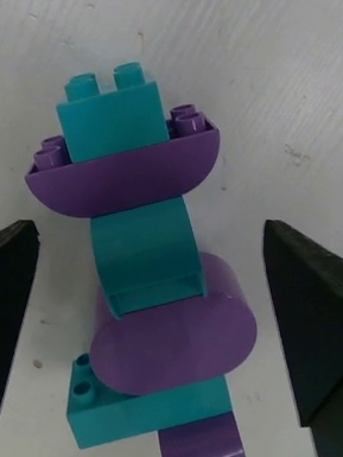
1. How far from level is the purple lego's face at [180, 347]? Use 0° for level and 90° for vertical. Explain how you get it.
Normal (right, down, forward): x=0.10, y=0.43, z=-0.90
Up: x=0.12, y=0.43, z=-0.89
Result: 1°.
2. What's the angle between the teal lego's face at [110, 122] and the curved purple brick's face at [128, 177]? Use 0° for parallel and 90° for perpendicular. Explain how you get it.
Normal (right, down, forward): x=0.12, y=0.37, z=-0.92
Other normal: x=0.11, y=0.46, z=-0.88
Result: 6°.
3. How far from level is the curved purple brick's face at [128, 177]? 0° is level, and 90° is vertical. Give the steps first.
Normal (right, down, forward): x=0.11, y=0.46, z=-0.88
Up: x=0.12, y=0.43, z=-0.89
Result: 2°.
